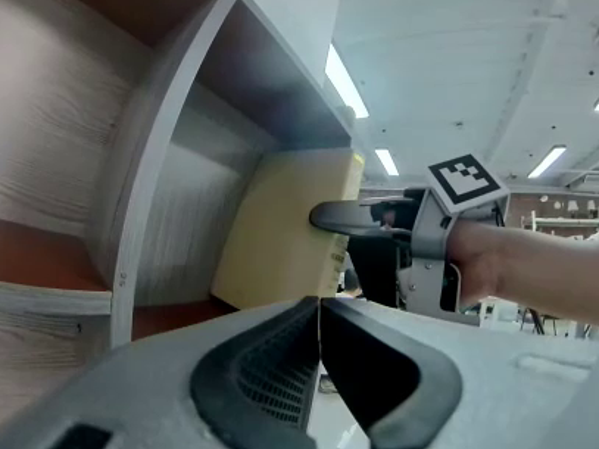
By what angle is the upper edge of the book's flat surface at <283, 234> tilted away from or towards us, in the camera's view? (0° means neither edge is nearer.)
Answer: away by 18 deg
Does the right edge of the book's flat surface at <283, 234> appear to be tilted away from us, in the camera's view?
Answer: nope
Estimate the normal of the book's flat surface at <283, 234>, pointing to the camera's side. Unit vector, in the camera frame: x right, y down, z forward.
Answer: [-0.47, -0.30, -0.83]
